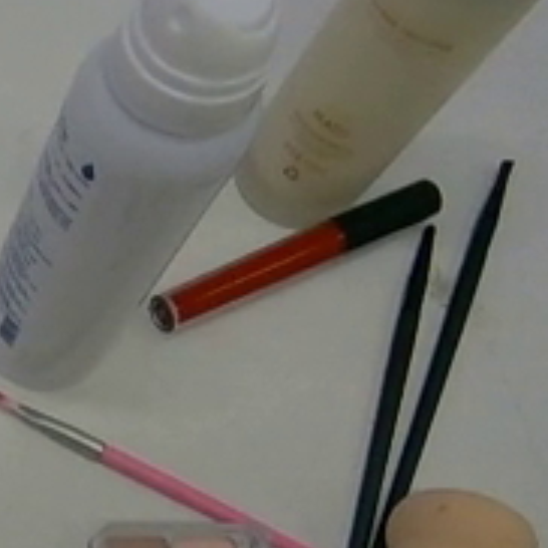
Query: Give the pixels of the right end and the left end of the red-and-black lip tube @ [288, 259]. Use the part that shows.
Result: [440, 192] and [152, 319]
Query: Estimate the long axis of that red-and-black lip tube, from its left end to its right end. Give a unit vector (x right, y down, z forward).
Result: [0.77, -0.34, 0.55]
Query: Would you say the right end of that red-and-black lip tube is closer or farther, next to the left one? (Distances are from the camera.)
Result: Farther.
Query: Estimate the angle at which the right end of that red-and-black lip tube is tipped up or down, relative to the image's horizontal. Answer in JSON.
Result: {"direction": "up", "degrees": 24}
